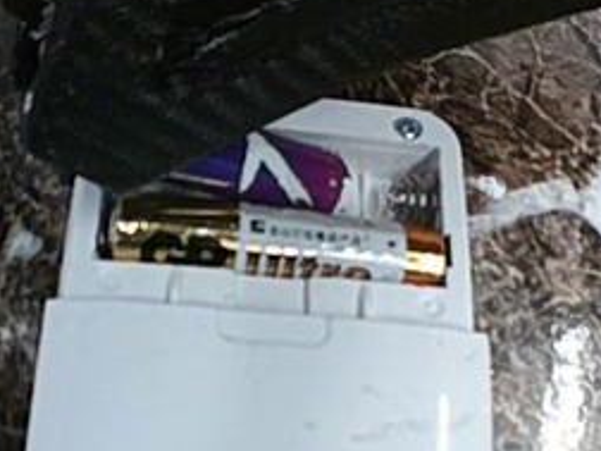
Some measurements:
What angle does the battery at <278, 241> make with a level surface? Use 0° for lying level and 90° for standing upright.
1°

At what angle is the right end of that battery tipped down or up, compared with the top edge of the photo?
7° down

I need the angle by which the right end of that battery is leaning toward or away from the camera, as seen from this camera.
2° away

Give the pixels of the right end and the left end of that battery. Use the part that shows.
<449, 263> and <107, 224>

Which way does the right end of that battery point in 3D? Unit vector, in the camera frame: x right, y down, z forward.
(0.99, 0.11, 0.06)

